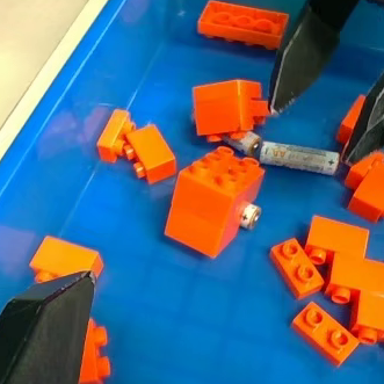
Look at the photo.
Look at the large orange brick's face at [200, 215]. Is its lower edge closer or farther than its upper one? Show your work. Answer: Normal (right, down, forward): [-0.43, 0.31, -0.85]
Result: farther
